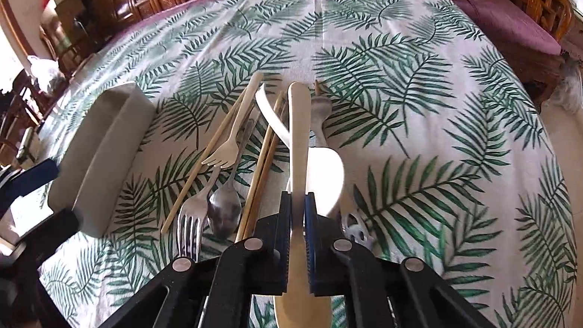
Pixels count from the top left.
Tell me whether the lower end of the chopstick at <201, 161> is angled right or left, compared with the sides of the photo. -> left
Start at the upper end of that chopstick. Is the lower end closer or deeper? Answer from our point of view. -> closer
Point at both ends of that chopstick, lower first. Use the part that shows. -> <162, 234> and <246, 91>
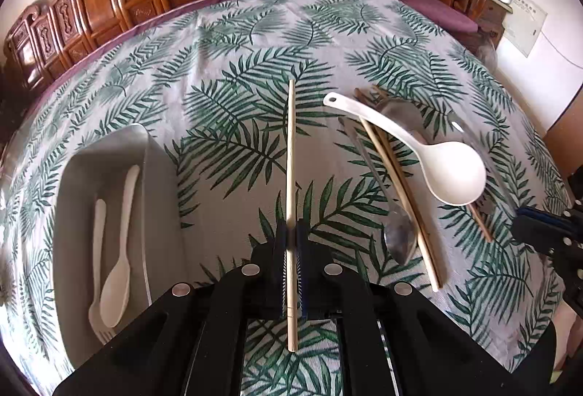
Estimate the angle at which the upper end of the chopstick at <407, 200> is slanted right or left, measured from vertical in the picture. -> left by 23 degrees
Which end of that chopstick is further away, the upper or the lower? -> the upper end
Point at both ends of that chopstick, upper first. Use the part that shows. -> <365, 114> and <438, 290>
